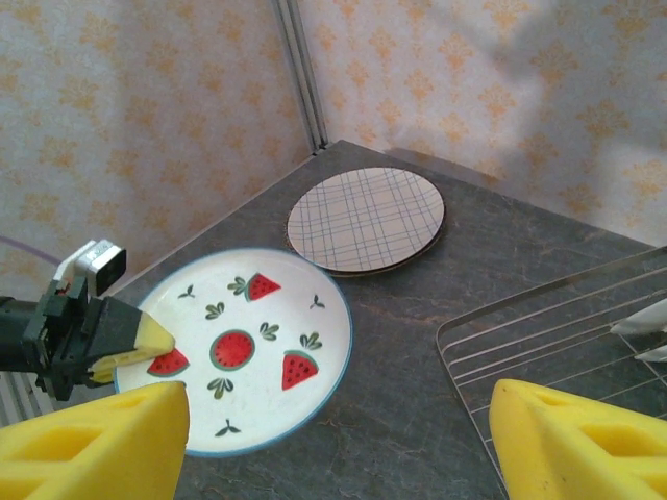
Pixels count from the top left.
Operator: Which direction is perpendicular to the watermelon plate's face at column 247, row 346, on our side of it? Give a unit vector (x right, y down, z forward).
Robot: (-0.06, -0.67, -0.74)
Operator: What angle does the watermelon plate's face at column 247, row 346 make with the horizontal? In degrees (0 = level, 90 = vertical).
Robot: 9 degrees
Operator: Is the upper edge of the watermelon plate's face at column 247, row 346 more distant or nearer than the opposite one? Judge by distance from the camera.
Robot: more distant
